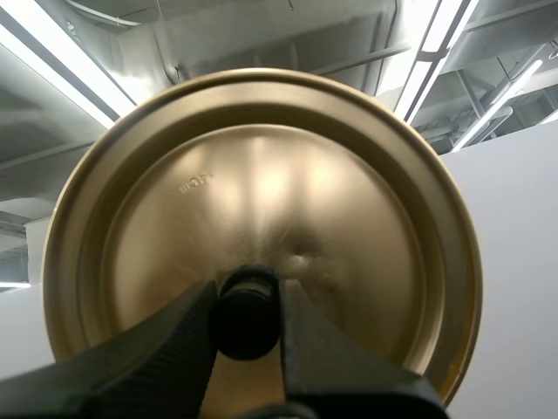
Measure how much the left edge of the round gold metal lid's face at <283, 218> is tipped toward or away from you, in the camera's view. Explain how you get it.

Normal (right, down, forward): x=-0.05, y=-0.01, z=-1.00
Result: 2 degrees away

